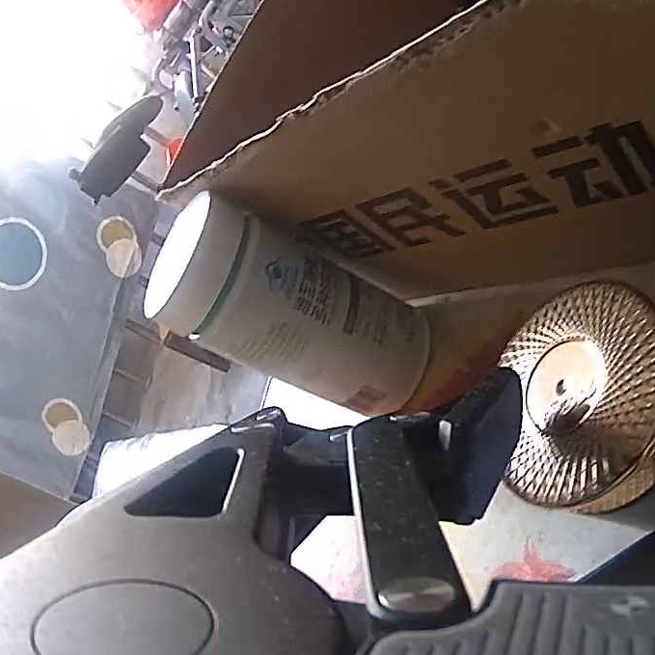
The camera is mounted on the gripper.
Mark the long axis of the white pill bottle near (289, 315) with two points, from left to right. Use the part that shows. (161, 246) and (420, 378)
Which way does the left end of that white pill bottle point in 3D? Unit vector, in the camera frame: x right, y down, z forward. x=-0.82, y=-0.39, z=-0.41
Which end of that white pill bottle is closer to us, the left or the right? Left
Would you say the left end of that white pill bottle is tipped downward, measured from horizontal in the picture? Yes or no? No
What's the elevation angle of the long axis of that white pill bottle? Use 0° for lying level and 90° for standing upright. 88 degrees
